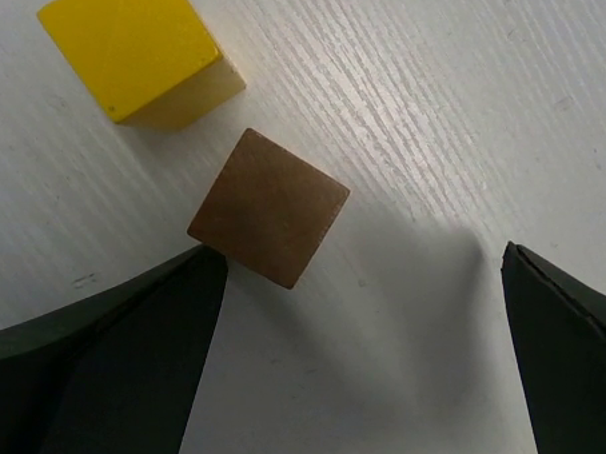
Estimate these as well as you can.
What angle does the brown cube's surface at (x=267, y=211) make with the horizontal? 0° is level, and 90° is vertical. 1 degree
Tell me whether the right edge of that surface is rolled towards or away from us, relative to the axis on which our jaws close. Away
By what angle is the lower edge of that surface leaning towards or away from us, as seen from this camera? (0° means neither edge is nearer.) 7 degrees away
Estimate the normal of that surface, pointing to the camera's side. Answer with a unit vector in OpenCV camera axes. (0.01, 0.15, -0.99)
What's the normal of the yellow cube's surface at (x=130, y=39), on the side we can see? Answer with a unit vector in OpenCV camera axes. (0.04, 0.14, -0.99)
